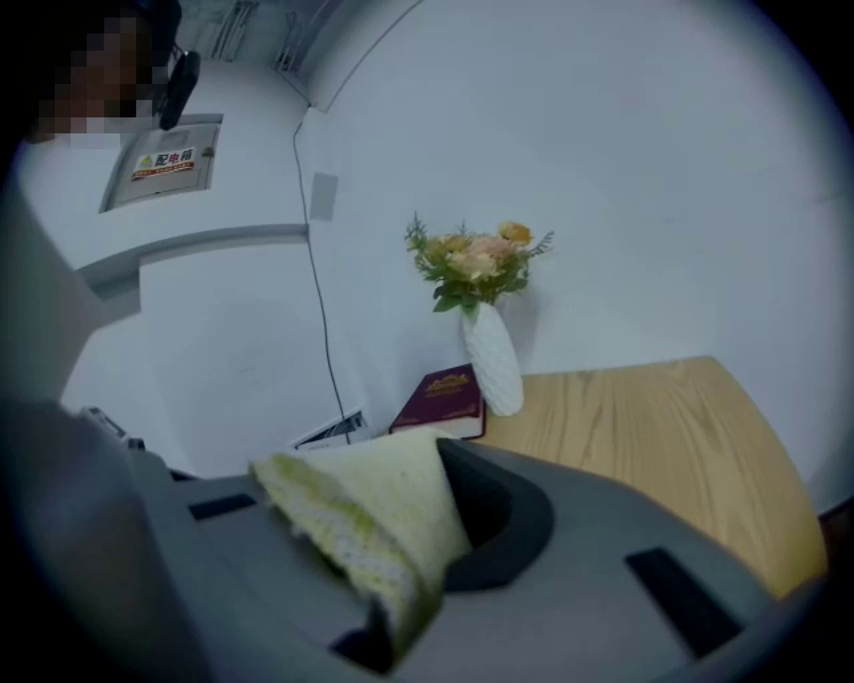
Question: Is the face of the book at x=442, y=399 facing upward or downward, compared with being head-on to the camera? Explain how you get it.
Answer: Normal (right, down, forward): x=-0.34, y=-0.93, z=-0.16
Result: Upward.

